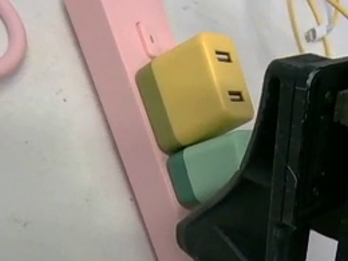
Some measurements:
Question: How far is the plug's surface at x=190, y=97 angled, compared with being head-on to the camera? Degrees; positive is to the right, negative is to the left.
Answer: -33

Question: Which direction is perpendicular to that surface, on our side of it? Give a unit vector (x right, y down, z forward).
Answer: (-0.57, -0.03, -0.82)

